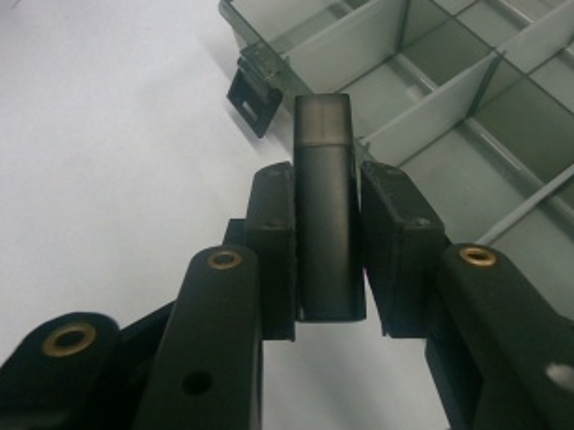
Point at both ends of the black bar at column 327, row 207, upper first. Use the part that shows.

column 322, row 94 and column 331, row 321

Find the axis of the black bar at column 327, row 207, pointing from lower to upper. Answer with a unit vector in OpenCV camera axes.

[-0.02, -0.97, 0.22]

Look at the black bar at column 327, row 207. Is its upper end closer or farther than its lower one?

Farther.

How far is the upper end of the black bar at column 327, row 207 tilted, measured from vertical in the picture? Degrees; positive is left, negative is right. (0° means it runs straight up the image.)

2

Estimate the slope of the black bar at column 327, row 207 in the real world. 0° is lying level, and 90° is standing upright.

8 degrees.

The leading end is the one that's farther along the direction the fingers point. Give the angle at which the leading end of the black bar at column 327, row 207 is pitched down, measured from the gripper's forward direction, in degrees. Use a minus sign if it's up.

-59

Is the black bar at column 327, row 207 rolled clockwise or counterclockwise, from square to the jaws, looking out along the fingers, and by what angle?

2 degrees counterclockwise.

